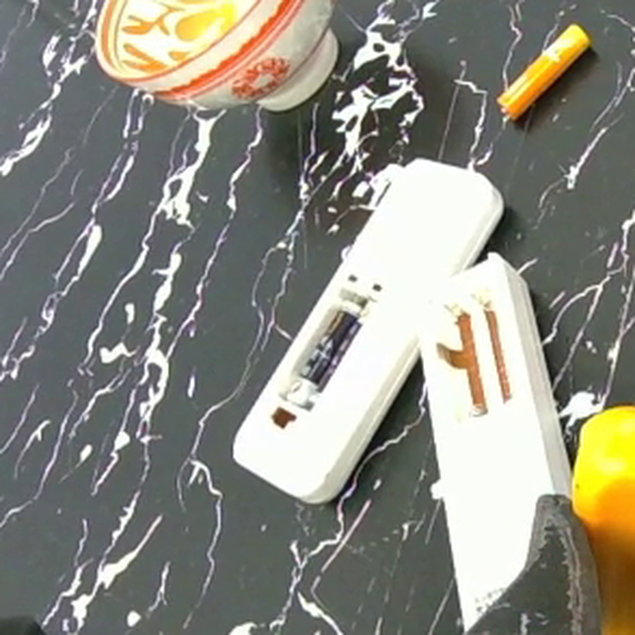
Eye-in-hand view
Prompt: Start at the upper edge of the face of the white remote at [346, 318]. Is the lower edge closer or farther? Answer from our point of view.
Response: closer

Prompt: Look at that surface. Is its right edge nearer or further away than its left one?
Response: nearer

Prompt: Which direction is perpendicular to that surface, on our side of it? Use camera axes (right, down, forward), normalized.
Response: x=-0.58, y=-0.43, z=-0.69

